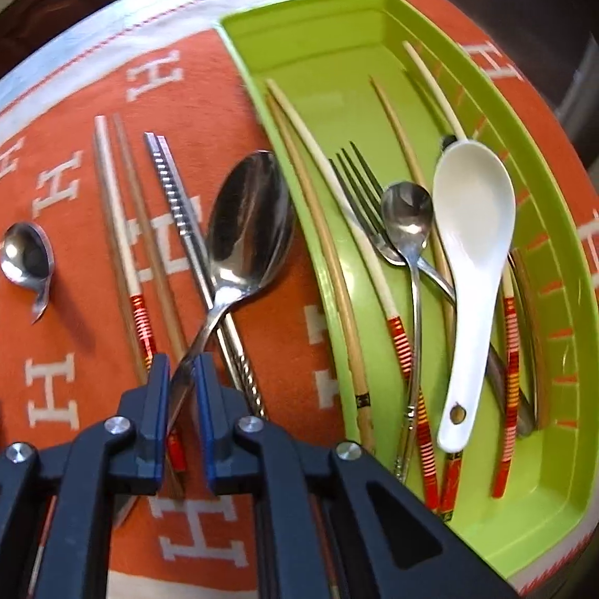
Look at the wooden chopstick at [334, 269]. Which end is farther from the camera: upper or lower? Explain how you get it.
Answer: Ends: upper [266, 94]; lower [369, 452]
Axis, lower to upper (right, down, forward): (-0.23, -0.95, 0.21)
Result: Upper
